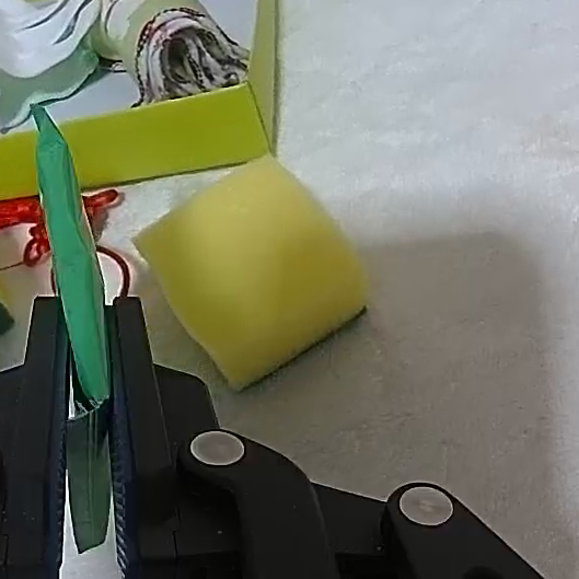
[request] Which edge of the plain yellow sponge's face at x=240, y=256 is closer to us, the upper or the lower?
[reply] lower
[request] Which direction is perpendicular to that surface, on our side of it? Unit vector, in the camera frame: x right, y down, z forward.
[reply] [-0.27, -0.48, -0.84]
